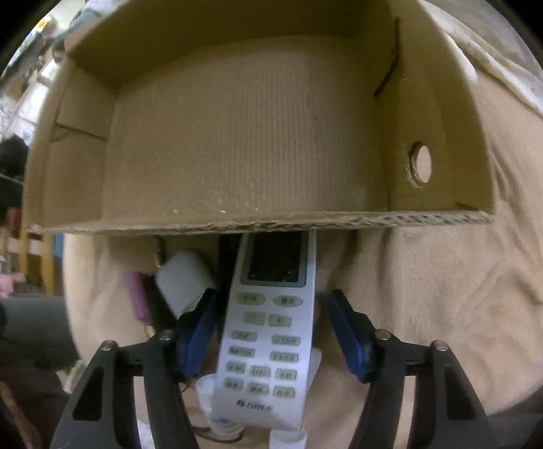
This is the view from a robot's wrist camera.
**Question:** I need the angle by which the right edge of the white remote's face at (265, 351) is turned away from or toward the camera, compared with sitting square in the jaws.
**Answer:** Toward by 5 deg

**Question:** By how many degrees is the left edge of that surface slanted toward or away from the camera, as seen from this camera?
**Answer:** Away by 7 deg

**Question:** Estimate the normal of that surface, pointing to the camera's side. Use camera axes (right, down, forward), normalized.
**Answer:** [-0.09, -0.66, -0.74]

